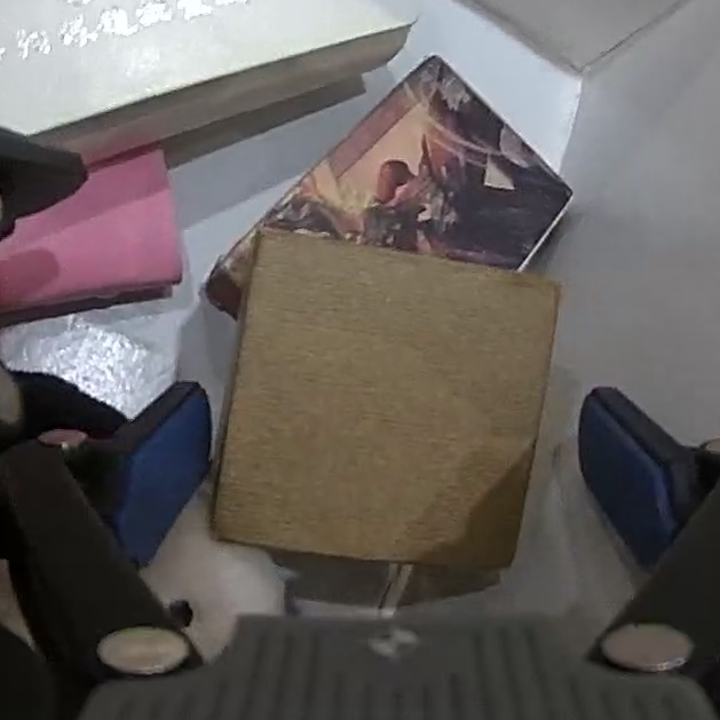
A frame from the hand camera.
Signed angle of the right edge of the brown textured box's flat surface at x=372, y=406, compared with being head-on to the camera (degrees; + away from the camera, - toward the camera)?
12
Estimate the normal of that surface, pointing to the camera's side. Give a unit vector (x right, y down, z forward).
(0.19, -0.01, -0.98)
